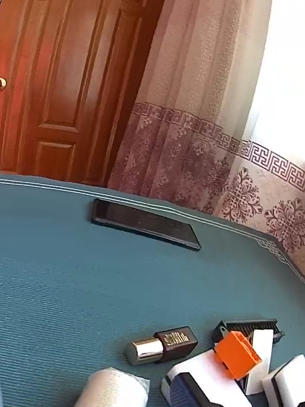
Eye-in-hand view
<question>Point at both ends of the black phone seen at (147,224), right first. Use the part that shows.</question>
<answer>(202,241) and (90,209)</answer>
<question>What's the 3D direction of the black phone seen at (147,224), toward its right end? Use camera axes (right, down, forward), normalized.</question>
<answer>[0.93, 0.27, 0.24]</answer>
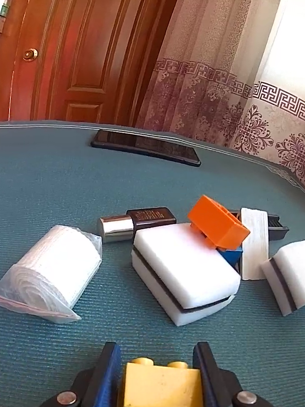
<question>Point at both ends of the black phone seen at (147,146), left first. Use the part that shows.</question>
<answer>(91,137) and (202,159)</answer>
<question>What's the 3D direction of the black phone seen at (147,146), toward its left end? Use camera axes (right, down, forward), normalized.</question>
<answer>[-0.97, -0.18, -0.16]</answer>
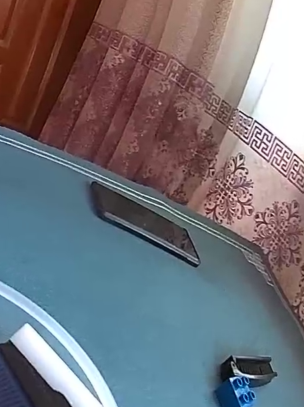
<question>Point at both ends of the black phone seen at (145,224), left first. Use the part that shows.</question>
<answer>(86,192) and (203,257)</answer>
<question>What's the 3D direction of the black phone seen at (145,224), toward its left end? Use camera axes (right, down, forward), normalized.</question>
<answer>[-0.79, -0.40, -0.46]</answer>
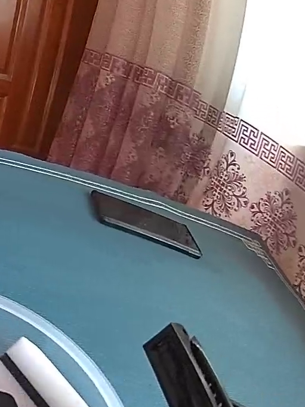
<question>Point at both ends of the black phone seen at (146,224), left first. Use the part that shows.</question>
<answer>(87,203) and (203,248)</answer>
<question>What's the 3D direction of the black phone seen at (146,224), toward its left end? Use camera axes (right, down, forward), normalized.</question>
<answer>[-0.84, -0.30, -0.45]</answer>
